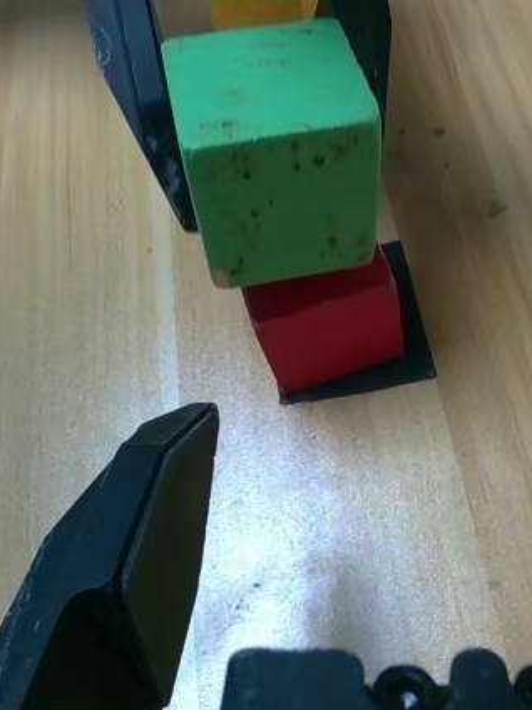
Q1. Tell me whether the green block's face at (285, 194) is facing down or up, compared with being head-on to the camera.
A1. Down.

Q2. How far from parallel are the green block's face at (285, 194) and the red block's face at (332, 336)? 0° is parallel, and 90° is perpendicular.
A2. 7°.

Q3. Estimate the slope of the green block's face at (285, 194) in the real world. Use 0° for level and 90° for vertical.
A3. 86°.

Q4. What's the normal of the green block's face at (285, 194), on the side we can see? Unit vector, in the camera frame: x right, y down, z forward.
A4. (0.12, 0.78, -0.61)

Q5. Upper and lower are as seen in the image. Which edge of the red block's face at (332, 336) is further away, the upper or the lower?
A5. Lower.

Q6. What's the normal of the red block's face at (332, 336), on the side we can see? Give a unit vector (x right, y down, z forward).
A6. (0.22, 0.79, -0.57)

